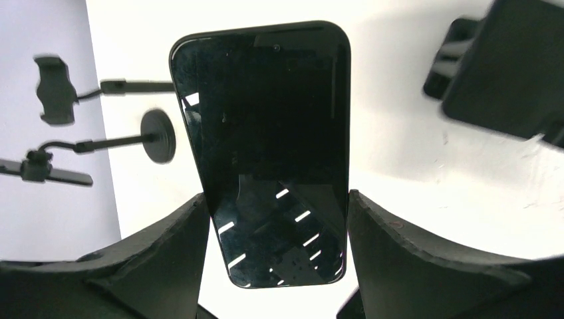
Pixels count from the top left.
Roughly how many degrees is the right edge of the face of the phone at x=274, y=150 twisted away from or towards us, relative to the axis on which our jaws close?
towards us by 2°
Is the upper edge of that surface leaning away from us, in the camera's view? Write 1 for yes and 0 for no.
0
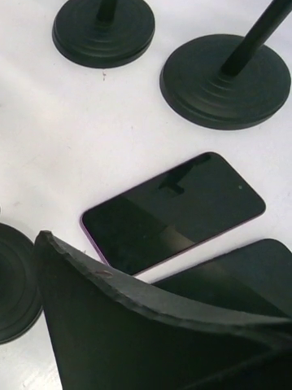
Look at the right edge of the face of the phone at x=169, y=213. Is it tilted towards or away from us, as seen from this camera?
away from us
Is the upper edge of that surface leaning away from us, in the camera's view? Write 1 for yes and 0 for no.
1
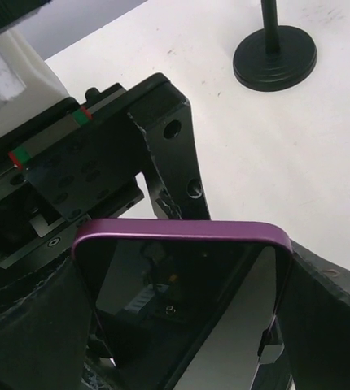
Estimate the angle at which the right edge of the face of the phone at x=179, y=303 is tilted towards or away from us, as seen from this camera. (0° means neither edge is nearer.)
towards us by 4°
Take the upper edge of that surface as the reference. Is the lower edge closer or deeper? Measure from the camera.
deeper
